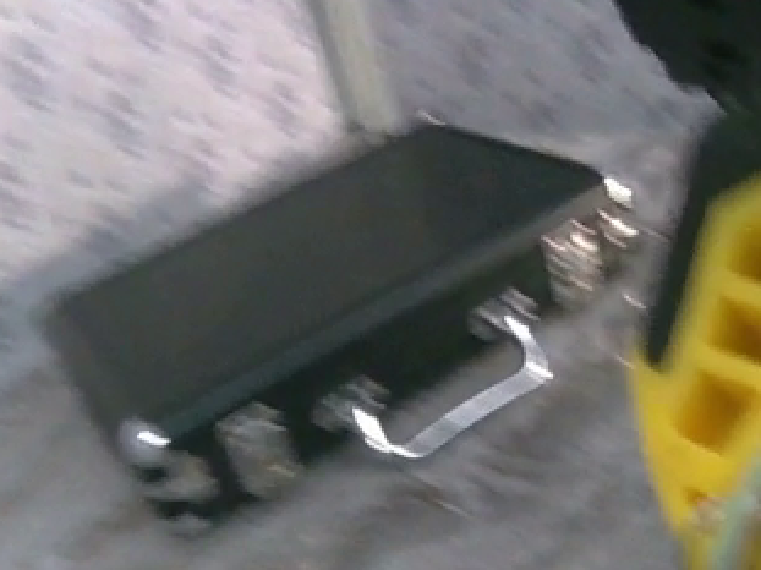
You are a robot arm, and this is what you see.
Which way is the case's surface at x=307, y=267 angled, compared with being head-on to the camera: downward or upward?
Upward
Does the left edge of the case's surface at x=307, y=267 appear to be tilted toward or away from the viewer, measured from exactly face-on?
Away from the viewer
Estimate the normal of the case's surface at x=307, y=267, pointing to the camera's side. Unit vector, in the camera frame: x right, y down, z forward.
x=-0.26, y=-0.84, z=-0.47
